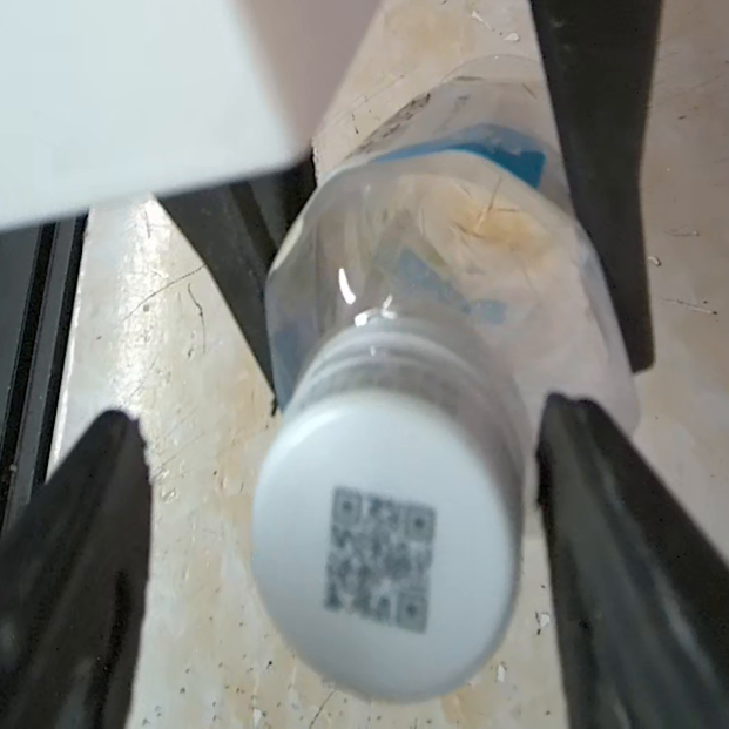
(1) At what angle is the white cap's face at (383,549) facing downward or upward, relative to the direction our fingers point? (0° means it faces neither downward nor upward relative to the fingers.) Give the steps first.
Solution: Normal (right, down, forward): [-0.22, 0.31, -0.93]
Fingers: [-0.01, -0.76, 0.64]
Result: 31° upward
